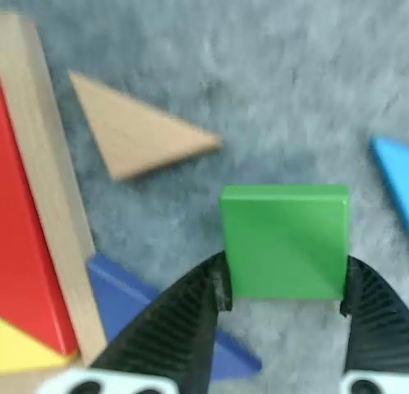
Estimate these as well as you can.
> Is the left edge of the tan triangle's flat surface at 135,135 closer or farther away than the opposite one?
farther away
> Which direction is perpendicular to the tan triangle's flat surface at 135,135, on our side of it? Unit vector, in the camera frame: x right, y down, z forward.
x=-0.18, y=0.11, z=-0.98
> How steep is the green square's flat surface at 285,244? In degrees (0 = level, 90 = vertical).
16°
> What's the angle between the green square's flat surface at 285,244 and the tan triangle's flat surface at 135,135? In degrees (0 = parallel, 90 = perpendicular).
20°
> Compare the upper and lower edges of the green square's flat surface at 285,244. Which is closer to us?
the upper edge
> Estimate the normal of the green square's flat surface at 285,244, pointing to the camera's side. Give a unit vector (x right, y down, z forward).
x=-0.27, y=0.42, z=-0.86
